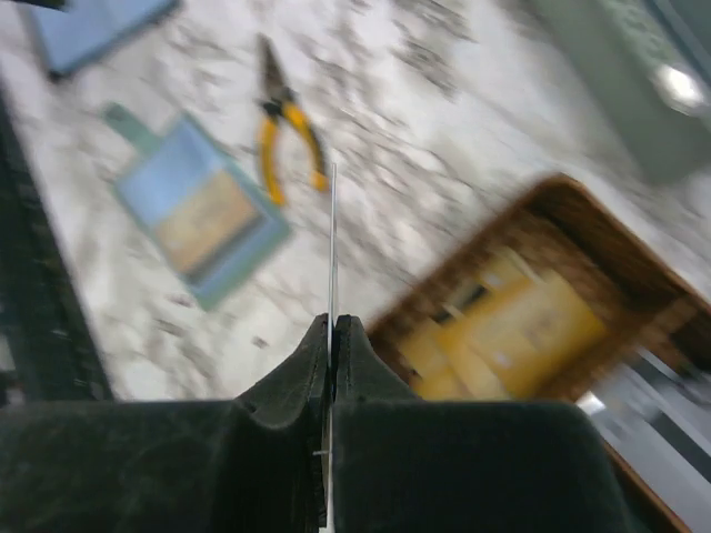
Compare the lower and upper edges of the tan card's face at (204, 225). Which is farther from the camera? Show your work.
Normal (right, down, forward): [-0.19, -0.14, -0.97]
Result: upper
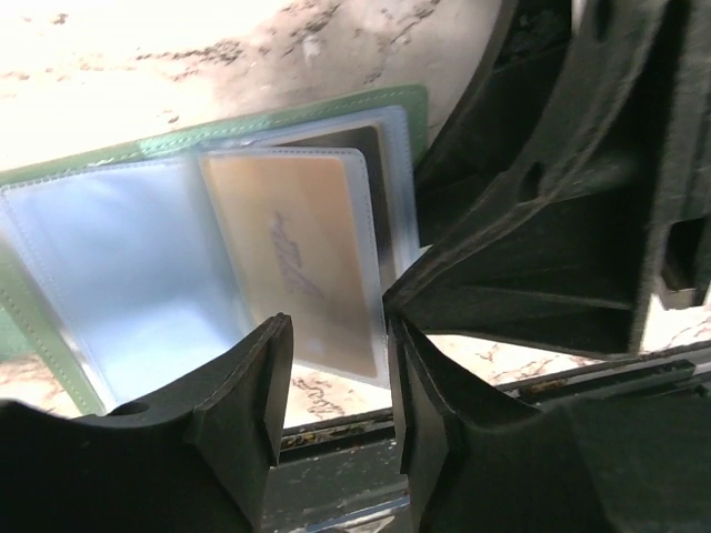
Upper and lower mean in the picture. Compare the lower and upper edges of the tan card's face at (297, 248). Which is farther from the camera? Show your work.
Normal (right, down, forward): [-0.47, 0.46, -0.75]
Result: lower
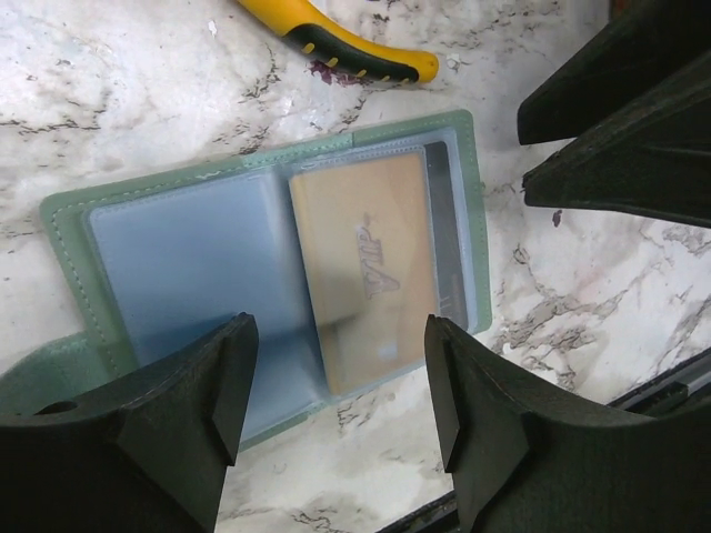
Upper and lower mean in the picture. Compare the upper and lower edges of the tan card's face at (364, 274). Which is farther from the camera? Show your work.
Normal (right, down, forward): [0.45, 0.15, -0.88]
Result: lower
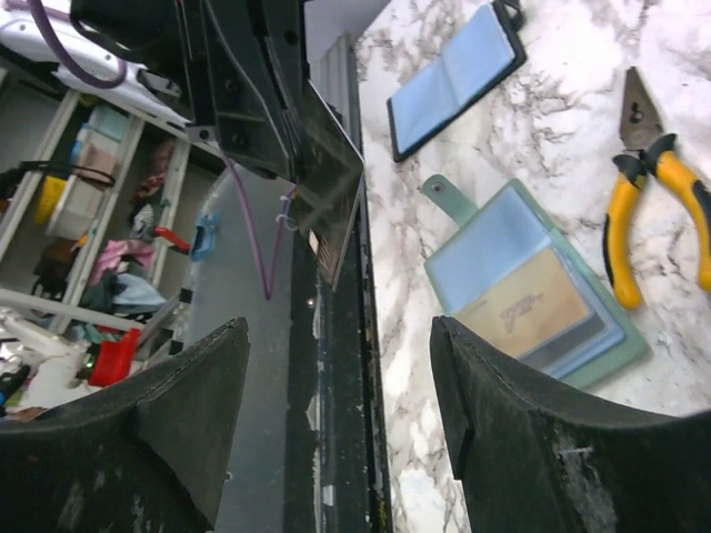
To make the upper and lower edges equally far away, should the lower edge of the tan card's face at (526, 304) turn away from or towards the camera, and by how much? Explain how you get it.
Normal (right, down, forward): [-0.76, -0.38, -0.53]
Result: turn it 22 degrees away from the camera
